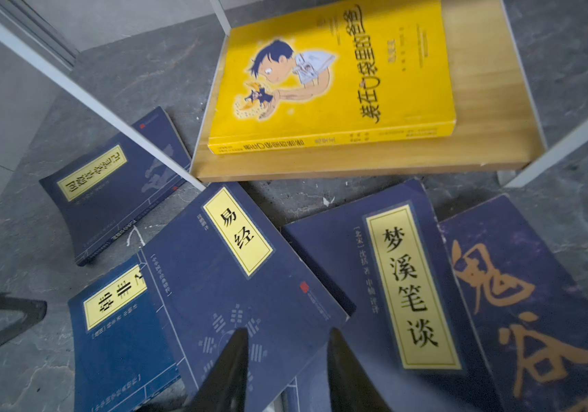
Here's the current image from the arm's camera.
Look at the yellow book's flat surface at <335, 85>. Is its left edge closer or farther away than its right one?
farther away
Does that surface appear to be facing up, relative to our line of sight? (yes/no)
yes
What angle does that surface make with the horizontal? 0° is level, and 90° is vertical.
5 deg
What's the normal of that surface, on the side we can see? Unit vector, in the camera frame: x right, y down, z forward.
[-0.27, -0.32, -0.91]
